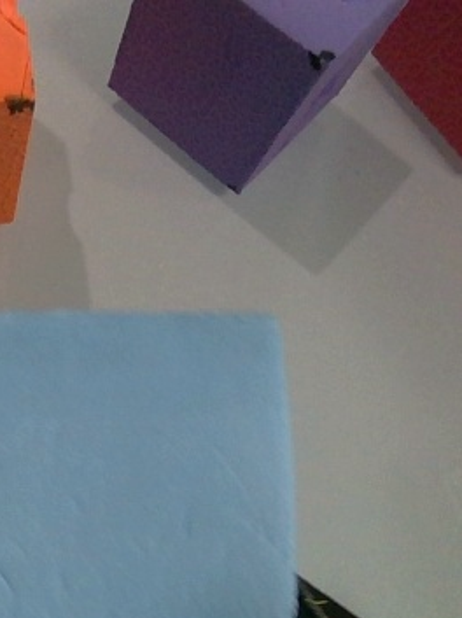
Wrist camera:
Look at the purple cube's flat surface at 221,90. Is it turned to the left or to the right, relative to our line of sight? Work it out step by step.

Normal (right, down, forward): [-0.56, 0.65, -0.51]
Result: Left.

